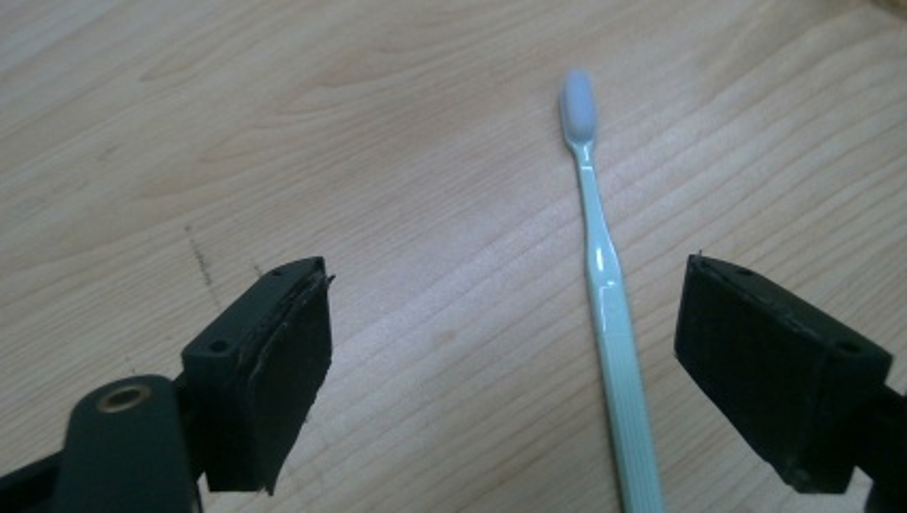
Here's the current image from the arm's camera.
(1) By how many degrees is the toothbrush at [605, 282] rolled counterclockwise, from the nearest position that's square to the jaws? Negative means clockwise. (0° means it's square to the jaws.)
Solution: 6
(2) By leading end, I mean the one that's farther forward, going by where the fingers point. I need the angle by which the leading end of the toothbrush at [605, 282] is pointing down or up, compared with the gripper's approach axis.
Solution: 60° up
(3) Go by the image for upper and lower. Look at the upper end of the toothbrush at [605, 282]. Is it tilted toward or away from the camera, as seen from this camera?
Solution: Away
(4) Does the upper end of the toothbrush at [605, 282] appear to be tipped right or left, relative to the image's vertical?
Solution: Left
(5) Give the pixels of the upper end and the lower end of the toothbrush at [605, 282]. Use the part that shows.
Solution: [568, 72] and [643, 511]
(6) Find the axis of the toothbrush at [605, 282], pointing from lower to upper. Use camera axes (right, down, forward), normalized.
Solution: (-0.10, -0.97, 0.22)
